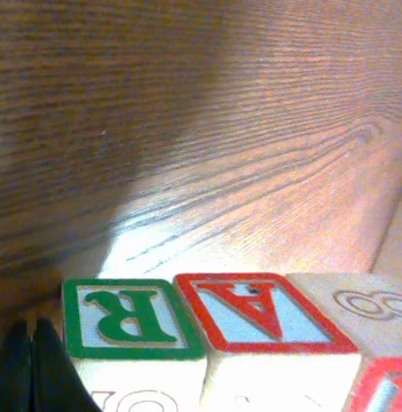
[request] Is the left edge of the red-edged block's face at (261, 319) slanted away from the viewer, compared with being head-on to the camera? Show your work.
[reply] Normal (right, down, forward): (0.16, -0.93, -0.32)
Result: no
